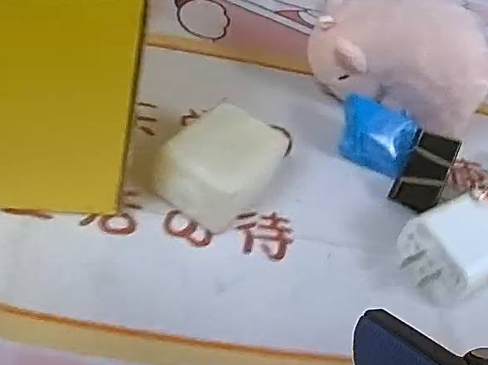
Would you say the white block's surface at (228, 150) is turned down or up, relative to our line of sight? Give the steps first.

Normal (right, down, forward): [0.27, -0.61, -0.75]
Result: Up

